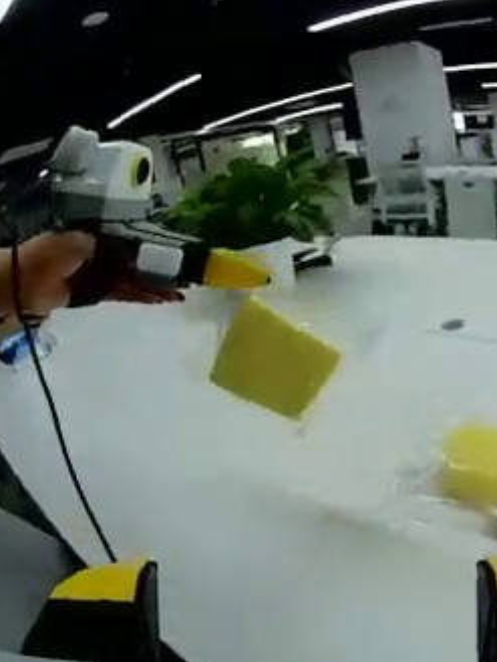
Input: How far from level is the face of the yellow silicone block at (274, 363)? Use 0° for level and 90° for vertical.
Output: 76°
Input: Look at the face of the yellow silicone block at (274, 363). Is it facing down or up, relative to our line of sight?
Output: down
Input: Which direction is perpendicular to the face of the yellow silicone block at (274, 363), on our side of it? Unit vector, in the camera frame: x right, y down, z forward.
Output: [-0.18, 0.17, -0.97]
